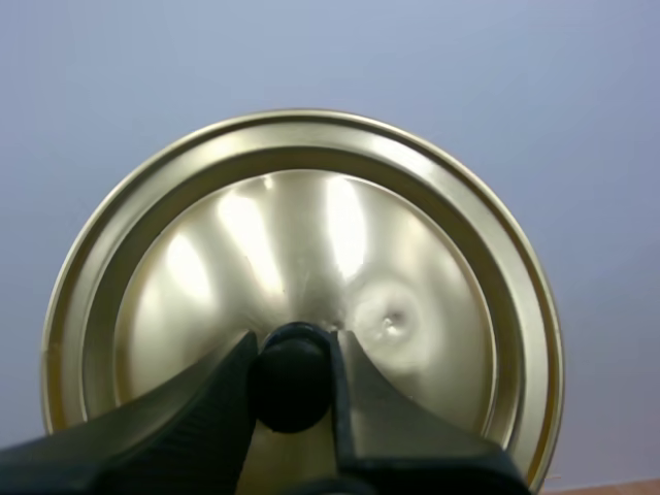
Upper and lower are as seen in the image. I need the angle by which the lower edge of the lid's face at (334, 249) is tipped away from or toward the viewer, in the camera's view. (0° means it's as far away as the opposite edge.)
7° toward

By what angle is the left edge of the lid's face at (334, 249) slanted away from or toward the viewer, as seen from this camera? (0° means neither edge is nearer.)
1° away

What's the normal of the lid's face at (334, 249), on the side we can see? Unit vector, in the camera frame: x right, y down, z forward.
x=-0.03, y=-0.13, z=-0.99

